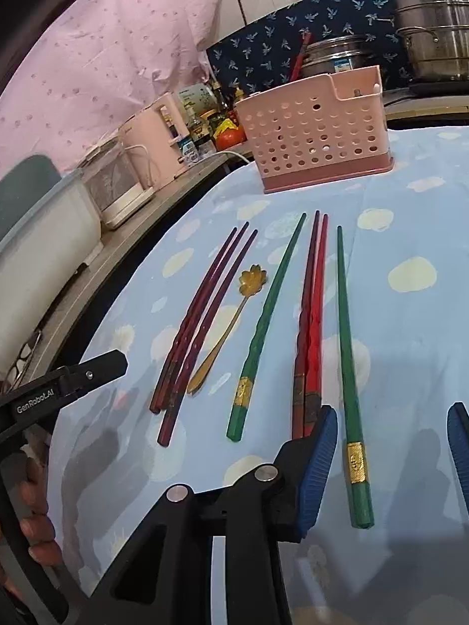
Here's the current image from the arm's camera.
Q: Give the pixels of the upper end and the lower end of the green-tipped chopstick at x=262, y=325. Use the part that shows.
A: x=304, y=213 and x=233, y=441
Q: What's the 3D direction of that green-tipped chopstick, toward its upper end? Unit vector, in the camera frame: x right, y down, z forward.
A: x=0.30, y=-0.72, z=0.62
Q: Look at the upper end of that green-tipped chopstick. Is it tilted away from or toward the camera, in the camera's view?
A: Away
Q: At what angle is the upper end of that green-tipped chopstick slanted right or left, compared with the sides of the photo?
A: Right by 17°
